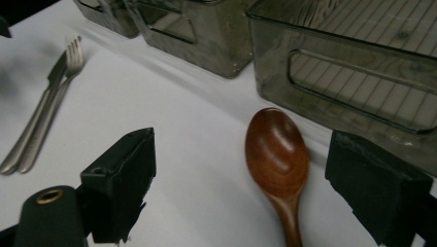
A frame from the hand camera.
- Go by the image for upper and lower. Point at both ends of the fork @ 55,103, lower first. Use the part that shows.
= 21,172 and 85,40
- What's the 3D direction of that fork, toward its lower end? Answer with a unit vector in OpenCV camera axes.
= [0.07, 0.80, -0.59]
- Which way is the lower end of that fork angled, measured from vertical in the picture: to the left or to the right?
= Left
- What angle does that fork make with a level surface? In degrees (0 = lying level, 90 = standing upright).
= 1 degree
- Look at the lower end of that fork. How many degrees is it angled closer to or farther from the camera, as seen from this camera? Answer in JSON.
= {"direction": "closer", "degrees": 38}
